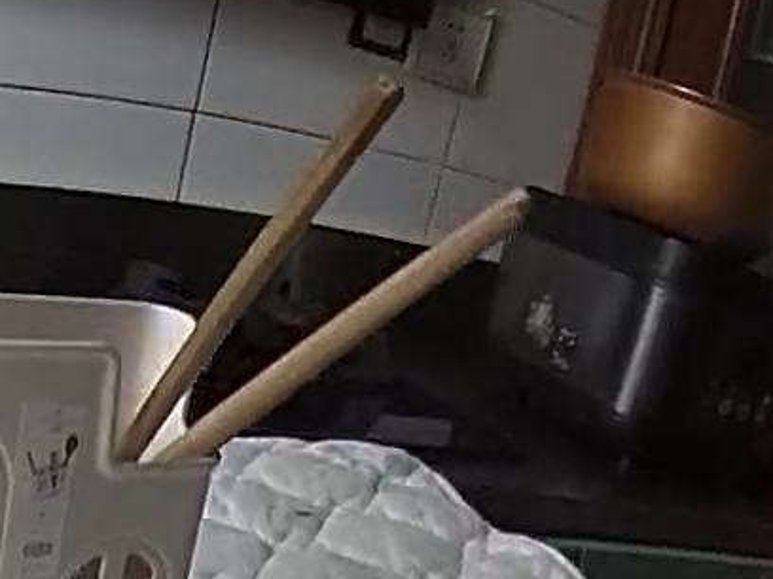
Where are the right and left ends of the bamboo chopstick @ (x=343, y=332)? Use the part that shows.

(x=530, y=198) and (x=160, y=473)

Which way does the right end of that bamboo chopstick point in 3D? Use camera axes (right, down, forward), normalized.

x=0.79, y=-0.61, z=-0.02

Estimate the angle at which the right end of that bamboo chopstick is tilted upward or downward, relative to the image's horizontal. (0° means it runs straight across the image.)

37 degrees up

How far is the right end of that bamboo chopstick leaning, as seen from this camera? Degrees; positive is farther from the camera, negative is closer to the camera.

-4

